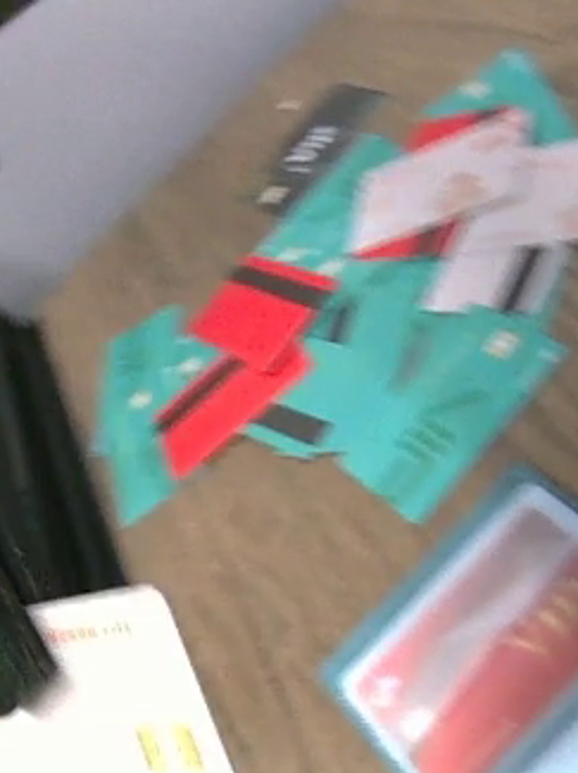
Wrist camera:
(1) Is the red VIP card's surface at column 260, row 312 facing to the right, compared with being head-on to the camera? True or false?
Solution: False.
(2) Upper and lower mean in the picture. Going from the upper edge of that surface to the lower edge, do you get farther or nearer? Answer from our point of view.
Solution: Nearer.
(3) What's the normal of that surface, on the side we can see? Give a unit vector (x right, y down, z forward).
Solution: [-0.58, -0.55, -0.59]
